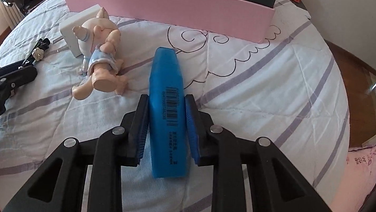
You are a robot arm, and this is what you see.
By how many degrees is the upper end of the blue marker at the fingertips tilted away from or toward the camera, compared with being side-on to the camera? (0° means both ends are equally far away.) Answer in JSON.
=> {"direction": "away", "degrees": 14}
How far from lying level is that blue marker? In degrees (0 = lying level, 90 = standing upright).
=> 9°
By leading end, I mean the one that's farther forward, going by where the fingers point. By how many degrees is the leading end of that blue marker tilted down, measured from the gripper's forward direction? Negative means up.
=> -44
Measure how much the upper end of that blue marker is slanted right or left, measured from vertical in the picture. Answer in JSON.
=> {"direction": "none", "degrees": 0}
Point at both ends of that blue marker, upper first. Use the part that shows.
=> column 166, row 47 and column 167, row 177
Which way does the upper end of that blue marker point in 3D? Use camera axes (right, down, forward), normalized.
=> (-0.06, -0.97, 0.24)
